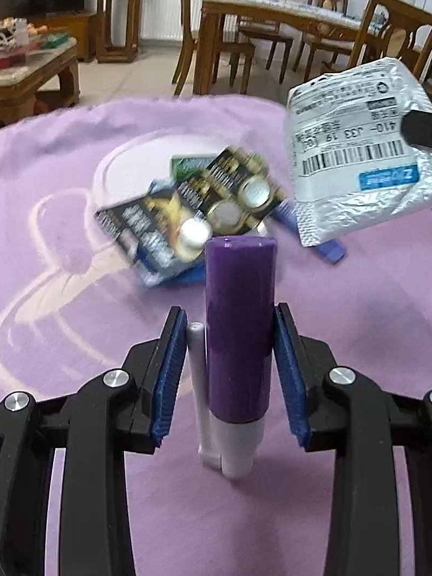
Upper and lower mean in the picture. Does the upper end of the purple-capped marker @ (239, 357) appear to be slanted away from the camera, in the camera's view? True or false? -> False.
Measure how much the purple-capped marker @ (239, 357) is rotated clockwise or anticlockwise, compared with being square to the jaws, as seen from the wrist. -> Clockwise by 1°.
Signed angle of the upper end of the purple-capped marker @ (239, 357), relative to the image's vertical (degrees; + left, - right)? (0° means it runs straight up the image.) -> -2
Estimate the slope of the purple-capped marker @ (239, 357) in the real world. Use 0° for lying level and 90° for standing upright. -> 54°.
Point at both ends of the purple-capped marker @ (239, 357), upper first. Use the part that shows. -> (242, 235) and (234, 478)
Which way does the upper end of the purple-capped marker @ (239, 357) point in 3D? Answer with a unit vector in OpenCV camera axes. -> x=0.01, y=-0.95, z=-0.30
